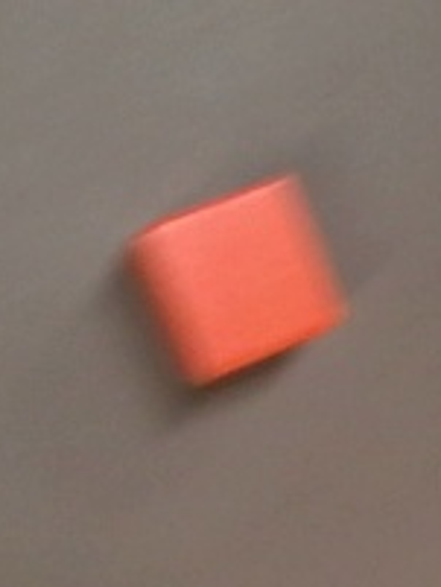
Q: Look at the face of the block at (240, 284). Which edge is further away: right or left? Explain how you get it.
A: Normal (right, down, forward): [0.17, -0.15, -0.97]
Result: the right edge
